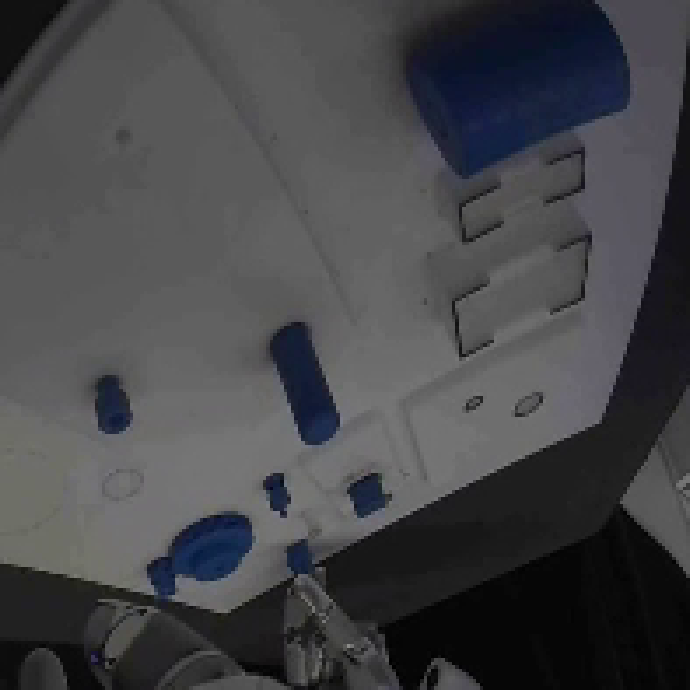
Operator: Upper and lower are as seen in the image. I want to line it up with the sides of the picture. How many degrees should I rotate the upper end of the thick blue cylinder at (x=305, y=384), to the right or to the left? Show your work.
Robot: Ends: upper (x=284, y=326); lower (x=325, y=442)
Result: turn it right by 20 degrees
